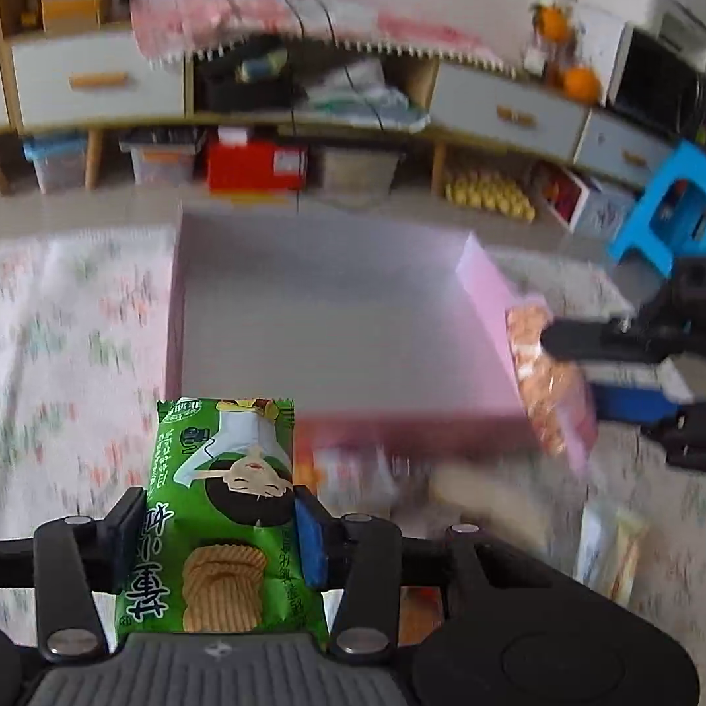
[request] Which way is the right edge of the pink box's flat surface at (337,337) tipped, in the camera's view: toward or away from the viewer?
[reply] away from the viewer
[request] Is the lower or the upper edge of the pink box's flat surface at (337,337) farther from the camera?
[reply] the upper edge
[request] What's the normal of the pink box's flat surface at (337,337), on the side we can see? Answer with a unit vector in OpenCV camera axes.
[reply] (0.25, -0.67, -0.70)
